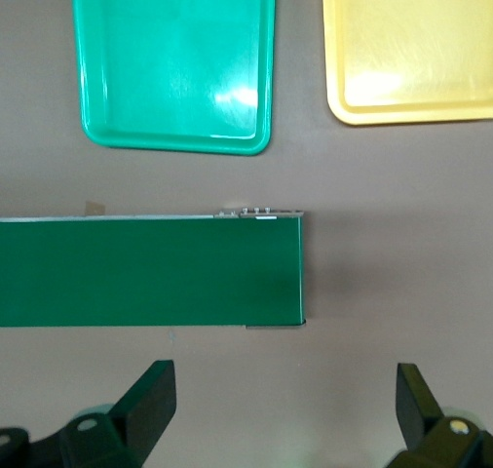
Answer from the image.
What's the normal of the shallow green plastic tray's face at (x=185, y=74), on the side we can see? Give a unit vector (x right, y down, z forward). [-0.18, 0.21, -0.96]
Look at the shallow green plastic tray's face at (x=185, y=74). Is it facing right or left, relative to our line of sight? Left.
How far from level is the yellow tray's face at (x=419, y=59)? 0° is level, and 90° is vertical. 0°.
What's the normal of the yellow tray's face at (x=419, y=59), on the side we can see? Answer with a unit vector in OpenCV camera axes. [-0.18, 0.22, -0.96]
